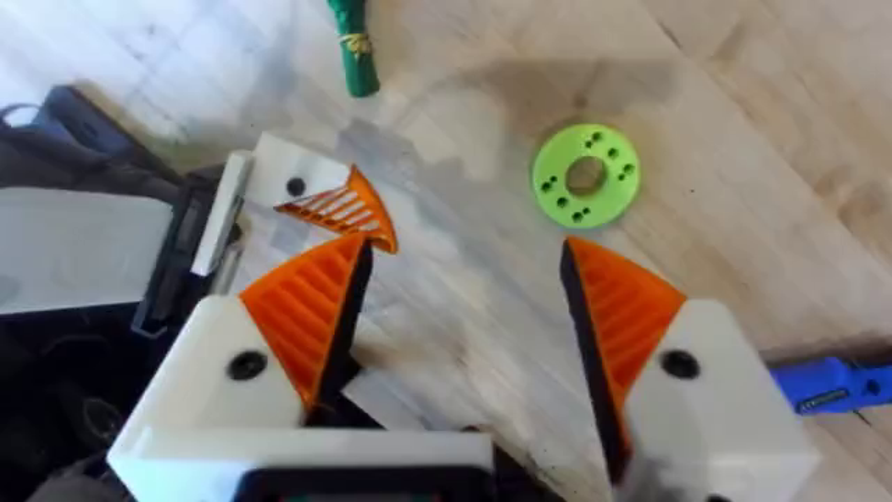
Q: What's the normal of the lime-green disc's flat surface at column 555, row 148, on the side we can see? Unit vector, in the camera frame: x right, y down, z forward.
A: [-0.09, 0.31, -0.95]
